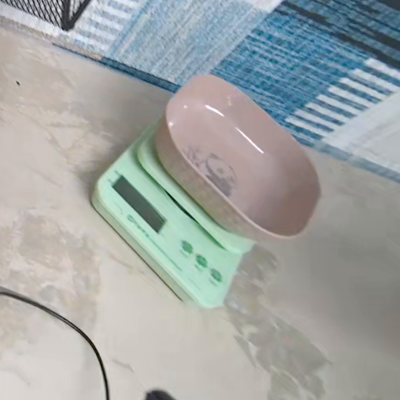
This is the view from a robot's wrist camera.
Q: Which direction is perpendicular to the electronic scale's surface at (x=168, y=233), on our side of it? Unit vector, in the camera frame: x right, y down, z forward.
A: x=0.66, y=-0.48, z=-0.58
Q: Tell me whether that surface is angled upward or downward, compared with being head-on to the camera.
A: Upward.
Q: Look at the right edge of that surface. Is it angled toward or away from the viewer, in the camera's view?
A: Away from the viewer.
